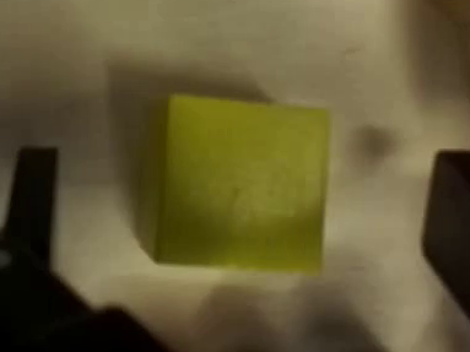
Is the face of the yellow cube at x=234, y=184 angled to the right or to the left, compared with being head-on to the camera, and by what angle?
13° right

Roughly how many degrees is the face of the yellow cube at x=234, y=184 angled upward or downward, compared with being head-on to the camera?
3° down

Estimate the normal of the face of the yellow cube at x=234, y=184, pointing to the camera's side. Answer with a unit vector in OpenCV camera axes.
(0.22, 0.04, -0.97)

